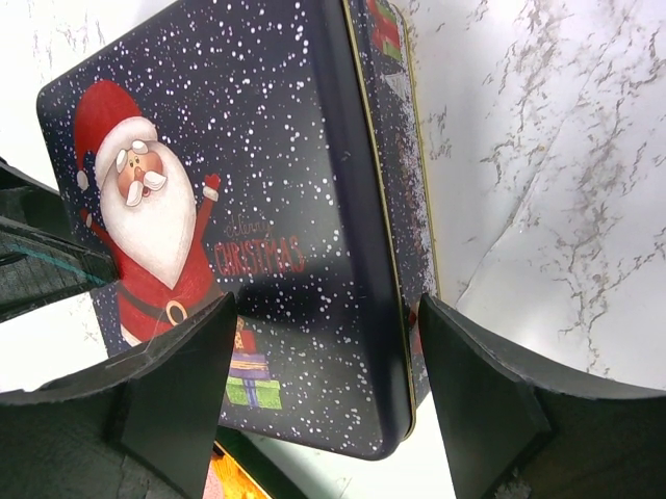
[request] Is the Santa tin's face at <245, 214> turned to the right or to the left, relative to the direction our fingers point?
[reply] left
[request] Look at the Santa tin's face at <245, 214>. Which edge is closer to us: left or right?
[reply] right
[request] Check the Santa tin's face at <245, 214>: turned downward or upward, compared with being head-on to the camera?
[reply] down
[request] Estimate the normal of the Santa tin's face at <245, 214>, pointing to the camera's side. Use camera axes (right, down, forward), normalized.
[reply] x=-0.51, y=0.22, z=-0.83
